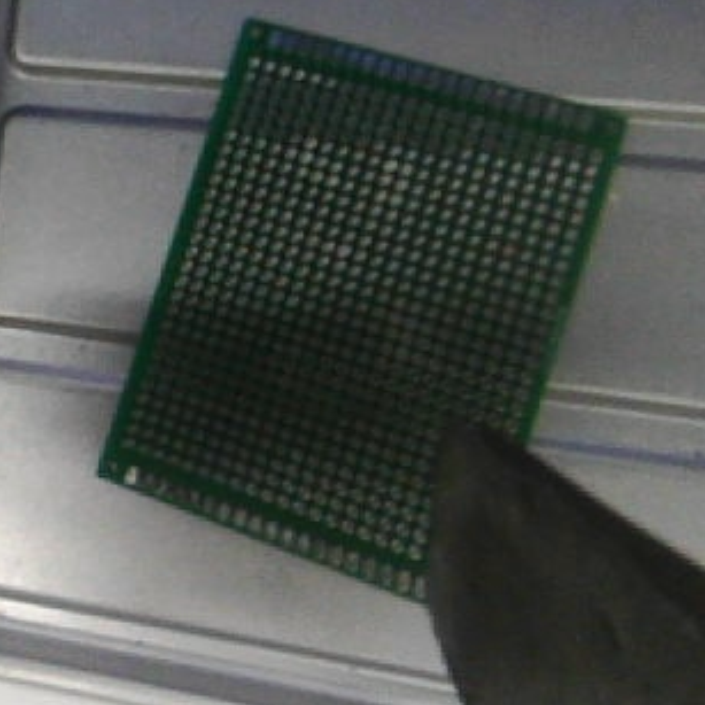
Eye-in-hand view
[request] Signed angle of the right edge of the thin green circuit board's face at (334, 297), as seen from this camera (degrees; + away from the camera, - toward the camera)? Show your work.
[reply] Normal (right, down, forward): (0.03, -0.02, -1.00)
Result: 1
